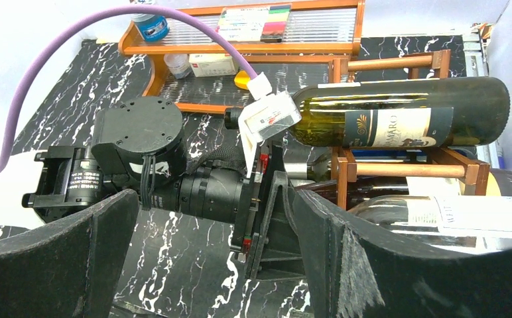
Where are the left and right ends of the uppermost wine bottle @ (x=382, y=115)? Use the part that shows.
(x=289, y=120) and (x=509, y=108)

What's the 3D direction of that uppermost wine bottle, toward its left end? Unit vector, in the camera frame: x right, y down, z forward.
[-0.98, 0.02, 0.21]

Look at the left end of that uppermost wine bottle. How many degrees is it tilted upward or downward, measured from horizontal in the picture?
3° down.

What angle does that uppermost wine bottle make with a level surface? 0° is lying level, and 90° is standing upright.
2°.

